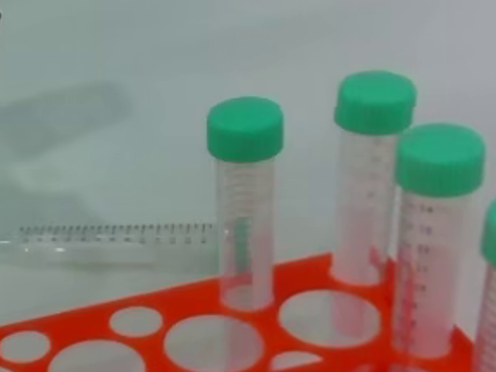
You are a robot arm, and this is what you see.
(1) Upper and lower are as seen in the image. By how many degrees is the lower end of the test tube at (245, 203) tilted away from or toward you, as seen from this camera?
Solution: 38° away
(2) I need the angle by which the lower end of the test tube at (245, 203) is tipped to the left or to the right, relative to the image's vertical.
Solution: 0°
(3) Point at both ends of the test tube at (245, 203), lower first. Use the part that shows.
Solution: (245, 310) and (246, 97)
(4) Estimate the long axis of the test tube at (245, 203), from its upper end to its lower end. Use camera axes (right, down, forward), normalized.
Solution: [0.00, 0.80, 0.60]
